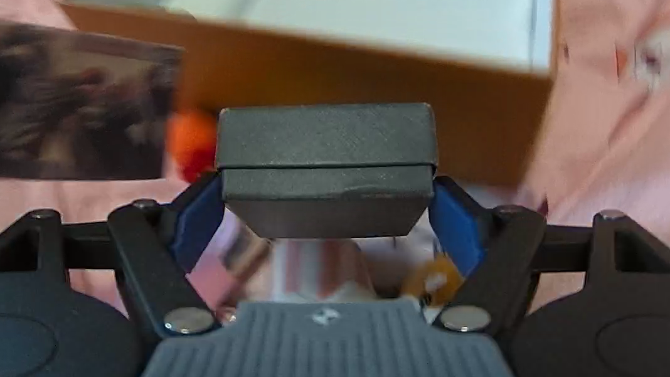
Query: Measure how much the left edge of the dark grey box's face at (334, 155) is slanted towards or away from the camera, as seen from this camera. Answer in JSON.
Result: {"direction": "away", "degrees": 2}
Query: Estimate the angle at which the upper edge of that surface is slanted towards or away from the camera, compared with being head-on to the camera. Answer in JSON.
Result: {"direction": "away", "degrees": 18}
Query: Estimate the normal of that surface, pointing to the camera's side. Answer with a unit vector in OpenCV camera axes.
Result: [-0.03, -0.25, -0.97]
